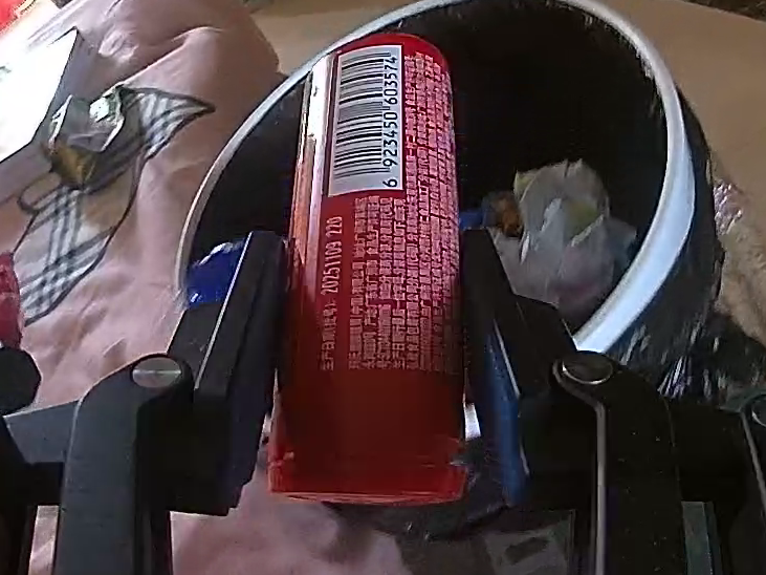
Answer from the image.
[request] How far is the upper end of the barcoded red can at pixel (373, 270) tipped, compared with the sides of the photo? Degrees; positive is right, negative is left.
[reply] 2
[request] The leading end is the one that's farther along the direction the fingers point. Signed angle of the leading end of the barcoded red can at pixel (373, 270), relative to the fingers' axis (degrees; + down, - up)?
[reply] -35
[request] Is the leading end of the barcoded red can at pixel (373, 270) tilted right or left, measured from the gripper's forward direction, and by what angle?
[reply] Right by 3°
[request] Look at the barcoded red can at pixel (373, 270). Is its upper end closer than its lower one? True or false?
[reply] False
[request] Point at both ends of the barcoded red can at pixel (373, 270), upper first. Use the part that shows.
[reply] (382, 32) and (364, 506)
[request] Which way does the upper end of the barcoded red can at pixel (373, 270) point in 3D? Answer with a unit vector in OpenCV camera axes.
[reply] x=0.03, y=-0.92, z=0.38
